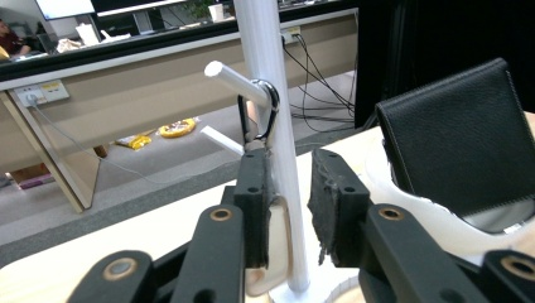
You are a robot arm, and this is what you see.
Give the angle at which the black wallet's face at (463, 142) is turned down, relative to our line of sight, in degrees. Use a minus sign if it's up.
5
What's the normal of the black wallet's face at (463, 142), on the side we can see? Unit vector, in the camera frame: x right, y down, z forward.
(-0.17, 0.11, -0.98)
